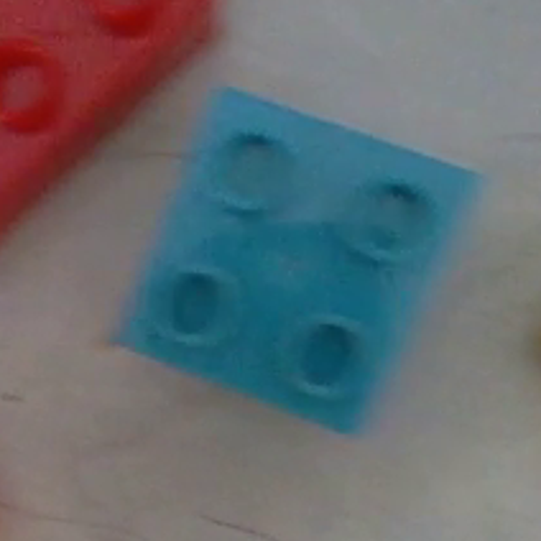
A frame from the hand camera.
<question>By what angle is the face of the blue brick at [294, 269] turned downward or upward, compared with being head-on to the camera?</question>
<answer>upward by 4°</answer>
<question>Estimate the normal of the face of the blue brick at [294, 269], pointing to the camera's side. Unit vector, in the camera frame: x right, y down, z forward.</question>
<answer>[0.00, -0.06, -1.00]</answer>
